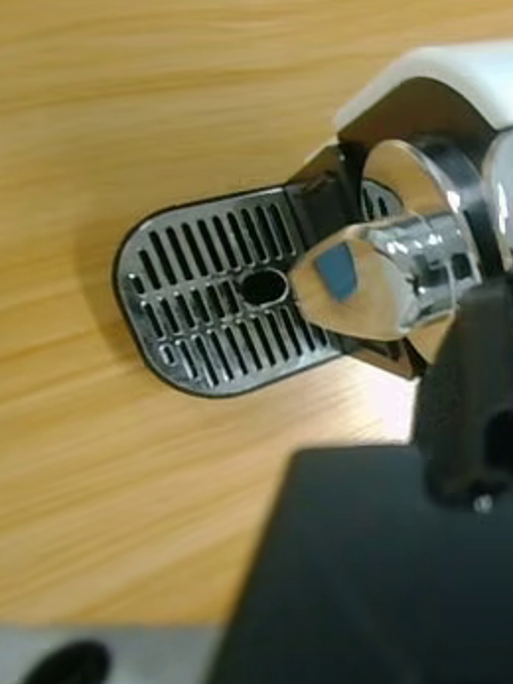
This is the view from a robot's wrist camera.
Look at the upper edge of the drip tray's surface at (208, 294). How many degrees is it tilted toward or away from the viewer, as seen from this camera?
Toward the viewer by 3°
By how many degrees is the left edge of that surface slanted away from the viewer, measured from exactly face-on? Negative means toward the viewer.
-7
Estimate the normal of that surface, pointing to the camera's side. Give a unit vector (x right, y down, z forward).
[0.18, 0.11, -0.98]
